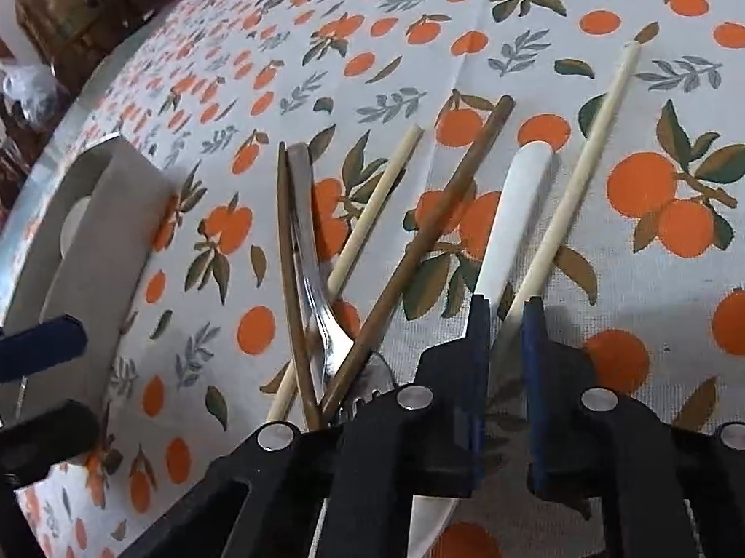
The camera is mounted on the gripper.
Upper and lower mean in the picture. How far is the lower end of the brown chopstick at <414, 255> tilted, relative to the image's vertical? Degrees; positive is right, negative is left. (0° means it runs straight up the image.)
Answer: -30
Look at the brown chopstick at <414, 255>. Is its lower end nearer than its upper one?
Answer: Yes
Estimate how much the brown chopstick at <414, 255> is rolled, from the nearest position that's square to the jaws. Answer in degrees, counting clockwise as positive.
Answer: 33
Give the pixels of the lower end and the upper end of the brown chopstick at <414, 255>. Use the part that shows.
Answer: <324, 415> and <511, 97>
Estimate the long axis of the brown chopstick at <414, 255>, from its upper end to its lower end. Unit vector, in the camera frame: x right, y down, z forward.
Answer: x=-0.51, y=0.84, z=-0.15
